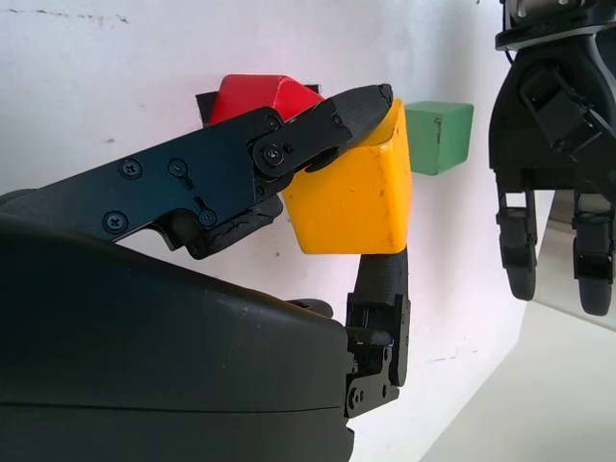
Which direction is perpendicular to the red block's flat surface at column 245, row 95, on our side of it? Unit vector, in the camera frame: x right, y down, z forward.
[-0.68, -0.13, -0.72]
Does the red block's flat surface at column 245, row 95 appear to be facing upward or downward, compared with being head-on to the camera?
upward
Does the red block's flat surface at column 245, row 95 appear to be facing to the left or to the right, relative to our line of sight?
to the left
